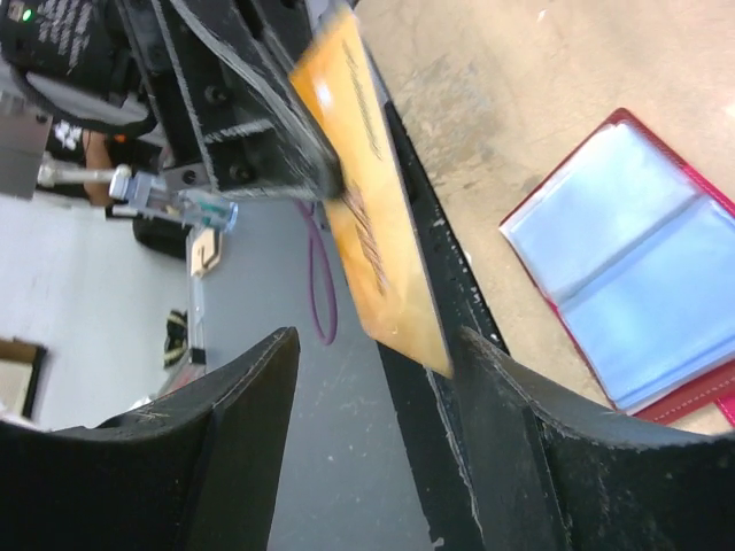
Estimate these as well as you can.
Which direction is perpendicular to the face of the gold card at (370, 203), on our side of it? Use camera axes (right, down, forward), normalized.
x=-0.86, y=0.32, z=-0.41
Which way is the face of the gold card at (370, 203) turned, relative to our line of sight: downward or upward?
down
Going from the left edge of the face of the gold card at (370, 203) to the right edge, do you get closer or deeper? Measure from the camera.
closer
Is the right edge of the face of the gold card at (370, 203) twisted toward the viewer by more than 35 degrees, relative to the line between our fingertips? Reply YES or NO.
YES
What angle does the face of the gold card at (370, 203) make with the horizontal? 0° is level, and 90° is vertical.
33 degrees
